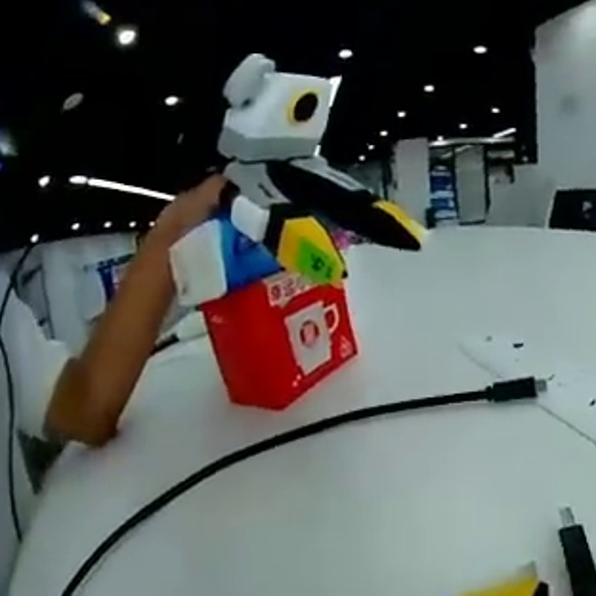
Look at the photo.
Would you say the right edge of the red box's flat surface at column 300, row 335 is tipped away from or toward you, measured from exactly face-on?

Away from me

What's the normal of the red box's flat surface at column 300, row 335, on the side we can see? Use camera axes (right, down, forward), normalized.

x=0.64, y=-0.05, z=-0.77

